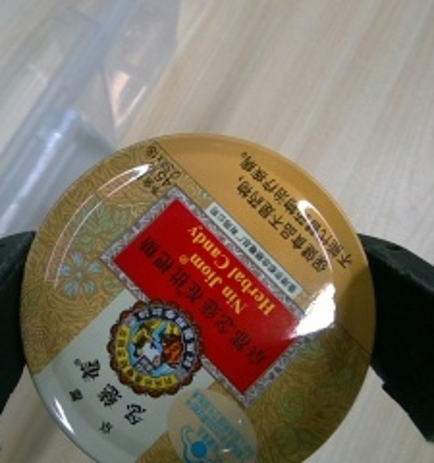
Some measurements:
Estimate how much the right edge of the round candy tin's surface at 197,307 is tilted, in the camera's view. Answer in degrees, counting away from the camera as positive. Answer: 6
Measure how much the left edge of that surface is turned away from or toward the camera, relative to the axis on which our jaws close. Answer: 0°
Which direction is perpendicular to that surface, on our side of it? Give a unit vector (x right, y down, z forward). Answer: x=0.15, y=-0.08, z=-0.99
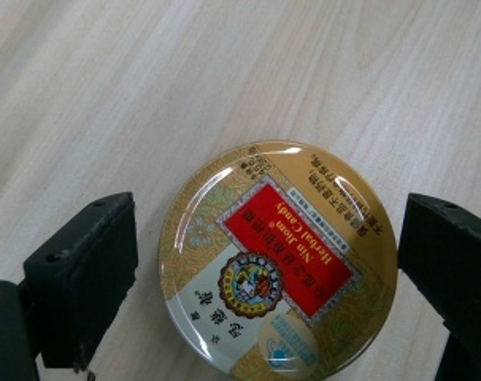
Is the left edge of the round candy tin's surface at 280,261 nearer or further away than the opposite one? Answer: nearer
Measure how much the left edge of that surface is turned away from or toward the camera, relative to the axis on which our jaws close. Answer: toward by 4°
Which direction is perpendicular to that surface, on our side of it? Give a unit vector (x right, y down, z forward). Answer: x=0.08, y=-0.18, z=-0.98
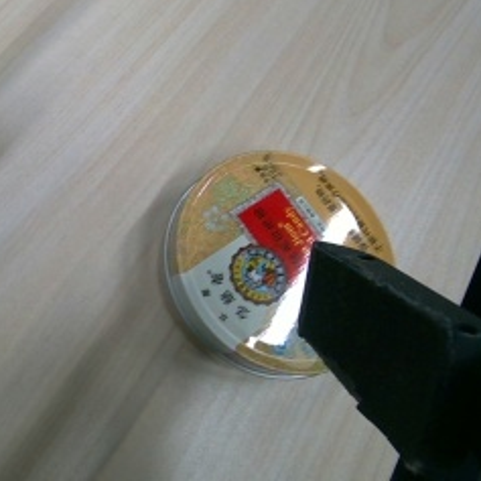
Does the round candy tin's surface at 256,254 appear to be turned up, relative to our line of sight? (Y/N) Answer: Y
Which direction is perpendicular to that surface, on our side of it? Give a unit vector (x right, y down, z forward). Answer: x=0.41, y=-0.29, z=-0.87
